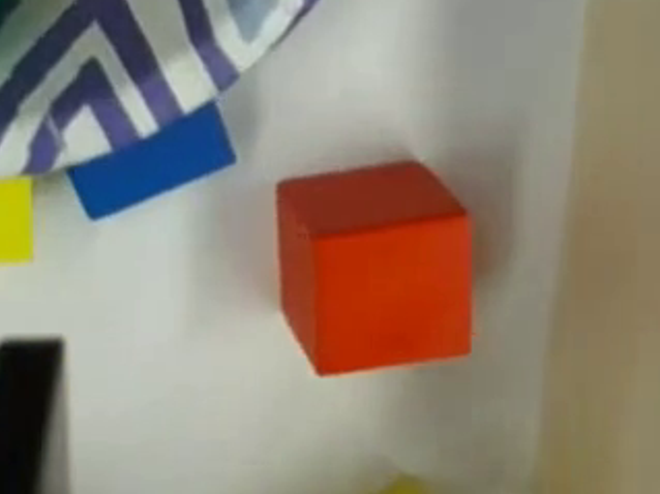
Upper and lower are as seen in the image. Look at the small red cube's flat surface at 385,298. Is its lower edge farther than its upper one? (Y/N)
Y
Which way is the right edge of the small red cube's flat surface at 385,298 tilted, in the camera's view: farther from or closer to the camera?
farther from the camera
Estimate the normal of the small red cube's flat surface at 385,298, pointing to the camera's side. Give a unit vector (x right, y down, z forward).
(0.21, 0.39, -0.90)
